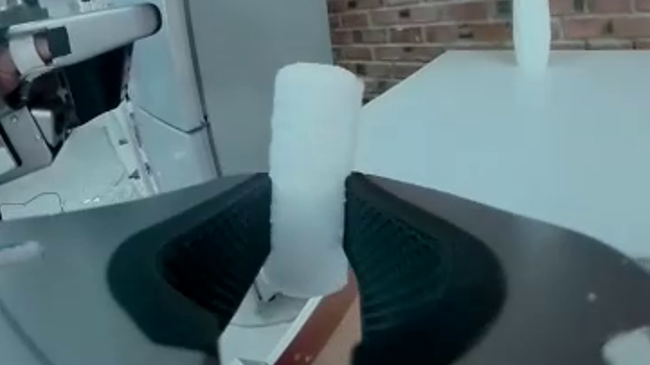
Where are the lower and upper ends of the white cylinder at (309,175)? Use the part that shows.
(299,296) and (317,64)
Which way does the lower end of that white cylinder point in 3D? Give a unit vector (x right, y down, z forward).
x=-0.08, y=0.91, z=0.42
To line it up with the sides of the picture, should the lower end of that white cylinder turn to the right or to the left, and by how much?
turn it 4 degrees to the right
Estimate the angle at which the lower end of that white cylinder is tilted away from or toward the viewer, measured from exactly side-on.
28 degrees away from the viewer
